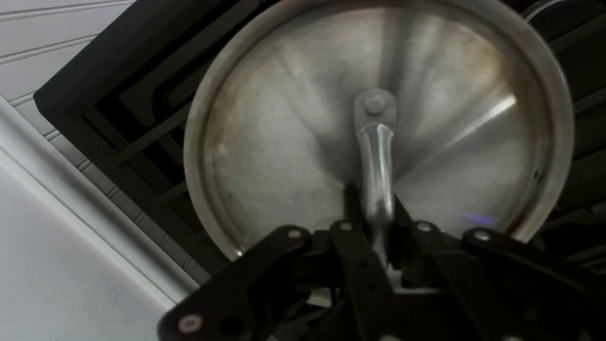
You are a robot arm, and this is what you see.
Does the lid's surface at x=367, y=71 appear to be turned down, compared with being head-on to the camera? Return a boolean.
true

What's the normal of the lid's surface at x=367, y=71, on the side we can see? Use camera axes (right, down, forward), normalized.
(-0.04, 0.46, -0.89)

